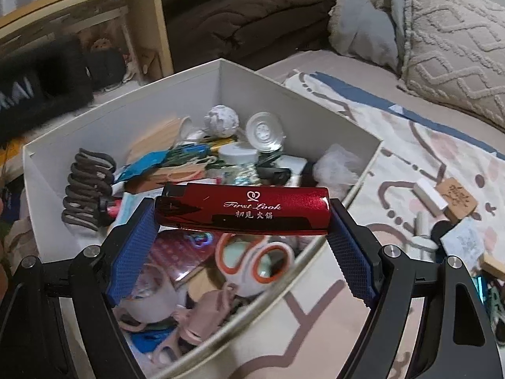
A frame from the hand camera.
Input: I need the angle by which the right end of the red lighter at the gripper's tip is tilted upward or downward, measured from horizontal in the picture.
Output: 3 degrees downward.
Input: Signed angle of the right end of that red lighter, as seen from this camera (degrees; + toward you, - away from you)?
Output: 3
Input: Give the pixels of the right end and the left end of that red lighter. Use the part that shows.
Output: (331, 213) and (155, 202)
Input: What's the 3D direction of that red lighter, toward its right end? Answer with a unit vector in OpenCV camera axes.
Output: x=1.00, y=0.05, z=-0.02
